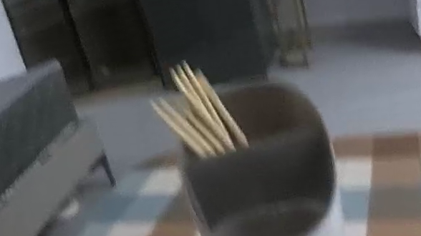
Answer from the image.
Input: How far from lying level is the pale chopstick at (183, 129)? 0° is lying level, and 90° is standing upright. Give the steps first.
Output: Ends: right (212, 158); left (153, 101)
Axis, left to right (right, down, forward): [0.70, 0.70, 0.15]
Up: [-0.25, -0.89, -0.37]
Result: 59°.
